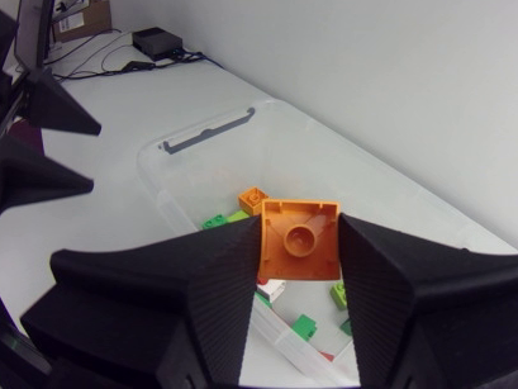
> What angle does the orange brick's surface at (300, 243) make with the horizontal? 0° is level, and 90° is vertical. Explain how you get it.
Normal (right, down, forward): x=-0.14, y=-0.11, z=-0.98
Up: x=0.03, y=-0.67, z=-0.74
Result: 37°
